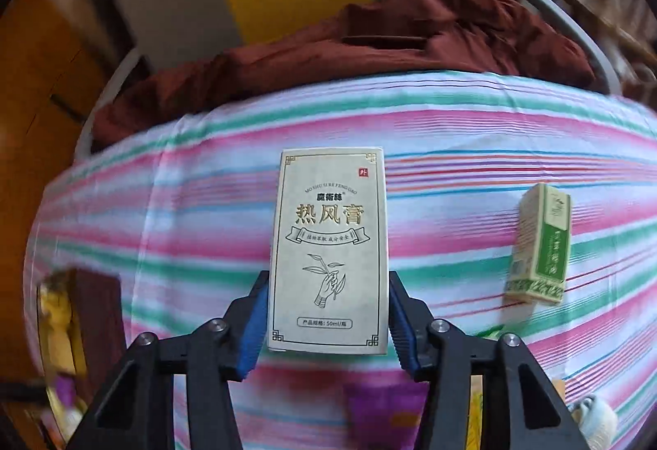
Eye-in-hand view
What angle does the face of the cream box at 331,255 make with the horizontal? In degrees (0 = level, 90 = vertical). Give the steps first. Normal (right, down, forward): (-0.11, -0.29, -0.95)
Up: (-0.19, -0.28, -0.94)
Result: 5 degrees
